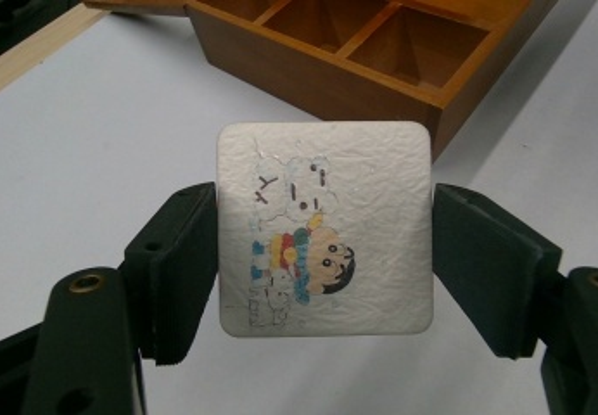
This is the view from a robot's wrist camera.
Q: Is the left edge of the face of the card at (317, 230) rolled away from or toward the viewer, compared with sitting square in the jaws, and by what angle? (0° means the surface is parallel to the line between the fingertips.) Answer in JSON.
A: {"direction": "toward", "degrees": 1}
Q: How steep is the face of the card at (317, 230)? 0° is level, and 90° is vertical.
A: 32°
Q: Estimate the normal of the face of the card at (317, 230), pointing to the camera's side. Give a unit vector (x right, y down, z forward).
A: x=0.01, y=-0.01, z=-1.00
